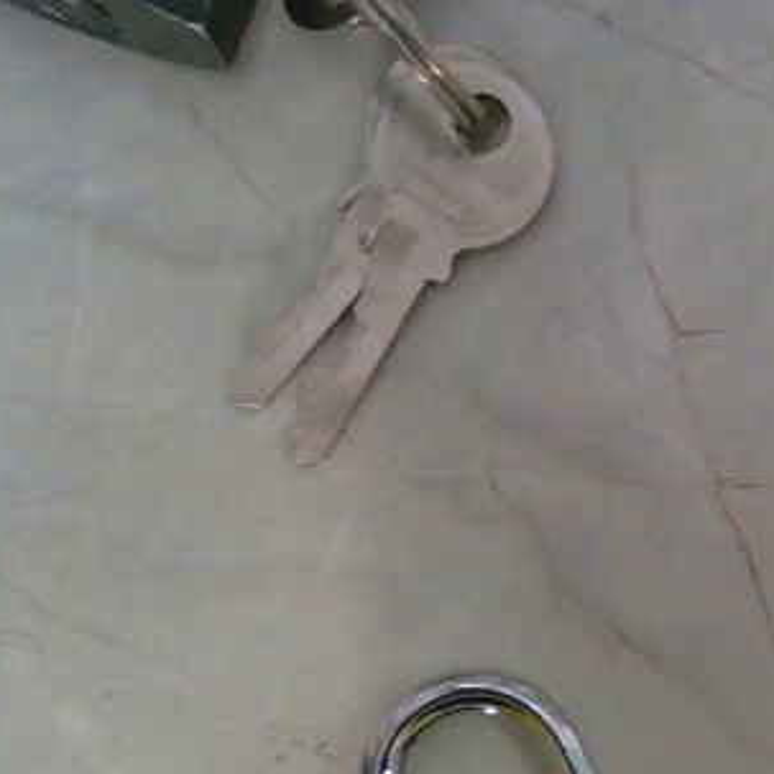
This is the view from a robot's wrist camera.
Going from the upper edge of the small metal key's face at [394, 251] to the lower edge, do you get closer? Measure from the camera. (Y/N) Y
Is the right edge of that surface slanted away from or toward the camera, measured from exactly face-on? Toward the camera.
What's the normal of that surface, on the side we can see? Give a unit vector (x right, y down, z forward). x=-0.24, y=-0.17, z=-0.96
